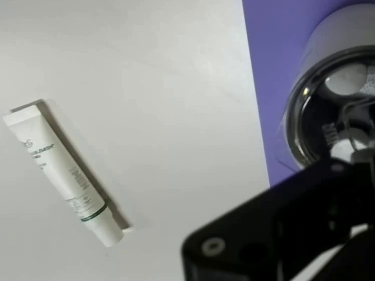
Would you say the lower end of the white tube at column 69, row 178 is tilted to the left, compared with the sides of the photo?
nope
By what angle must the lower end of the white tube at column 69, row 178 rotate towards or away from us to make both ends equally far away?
turn it 15° towards us
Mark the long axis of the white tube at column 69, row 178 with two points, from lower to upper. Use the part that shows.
column 117, row 242 and column 16, row 110
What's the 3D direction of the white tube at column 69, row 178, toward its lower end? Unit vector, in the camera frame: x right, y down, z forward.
[0.47, 0.83, 0.30]
